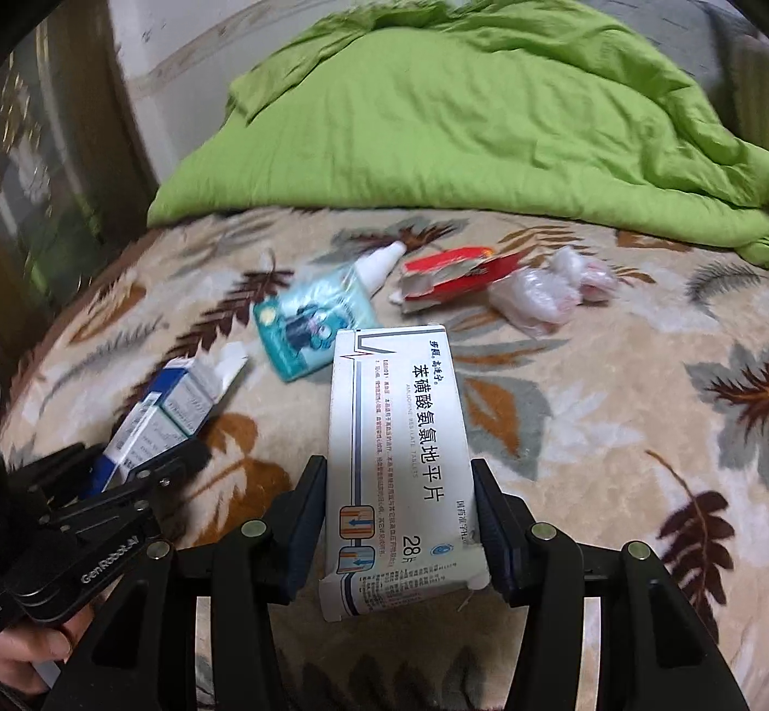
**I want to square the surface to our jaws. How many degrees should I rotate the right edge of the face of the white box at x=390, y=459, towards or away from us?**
turn it away from us by 5 degrees

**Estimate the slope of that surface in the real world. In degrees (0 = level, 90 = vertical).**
7 degrees

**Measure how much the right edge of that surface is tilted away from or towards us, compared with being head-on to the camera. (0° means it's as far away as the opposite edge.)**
towards us by 6 degrees

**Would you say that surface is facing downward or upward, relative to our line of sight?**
upward

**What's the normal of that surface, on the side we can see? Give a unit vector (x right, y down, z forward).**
x=-0.12, y=-0.62, z=-0.78

